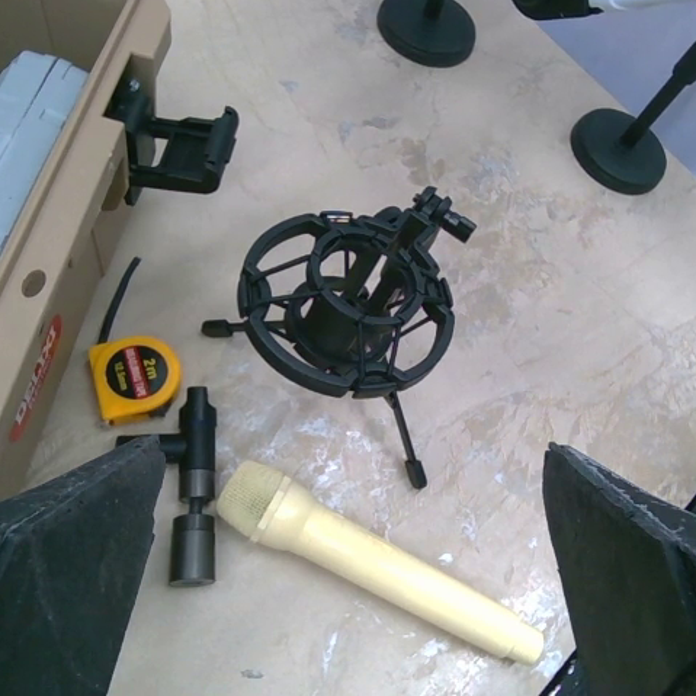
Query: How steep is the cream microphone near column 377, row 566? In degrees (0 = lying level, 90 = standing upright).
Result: 7°.
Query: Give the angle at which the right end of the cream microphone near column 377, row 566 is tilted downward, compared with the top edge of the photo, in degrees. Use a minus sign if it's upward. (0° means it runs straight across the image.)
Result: 28
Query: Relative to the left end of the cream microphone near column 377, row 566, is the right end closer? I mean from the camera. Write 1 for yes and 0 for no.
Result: 0
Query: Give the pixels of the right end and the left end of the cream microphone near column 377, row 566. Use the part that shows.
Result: column 540, row 654 and column 226, row 484
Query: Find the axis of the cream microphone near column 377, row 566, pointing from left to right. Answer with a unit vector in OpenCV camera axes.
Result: [0.86, 0.51, 0.09]
